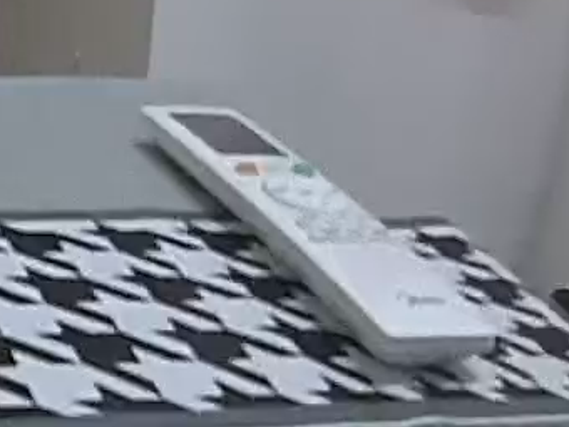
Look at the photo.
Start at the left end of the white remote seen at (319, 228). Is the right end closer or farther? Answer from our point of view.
closer

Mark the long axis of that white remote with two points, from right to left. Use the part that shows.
(475, 372) and (152, 97)

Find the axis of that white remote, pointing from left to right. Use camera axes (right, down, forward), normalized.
(0.52, 0.42, -0.74)

